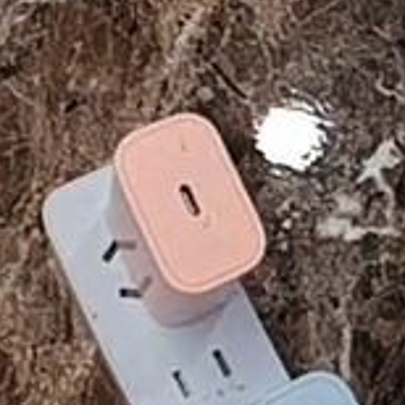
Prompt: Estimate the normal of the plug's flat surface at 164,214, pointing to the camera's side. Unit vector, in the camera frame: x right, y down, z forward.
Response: x=0.16, y=-0.31, z=-0.94

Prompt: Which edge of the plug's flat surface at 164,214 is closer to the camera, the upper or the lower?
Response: lower

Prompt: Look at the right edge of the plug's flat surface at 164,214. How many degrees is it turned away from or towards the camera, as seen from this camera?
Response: away by 7 deg

